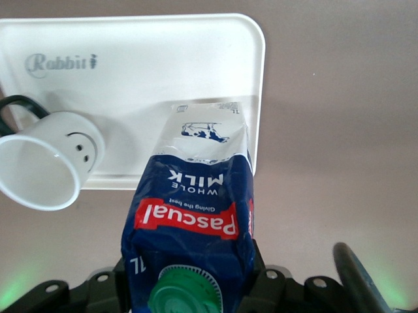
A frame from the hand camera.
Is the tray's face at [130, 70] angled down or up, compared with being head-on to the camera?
down
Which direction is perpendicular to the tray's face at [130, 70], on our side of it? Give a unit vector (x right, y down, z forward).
(-0.04, 0.50, -0.86)
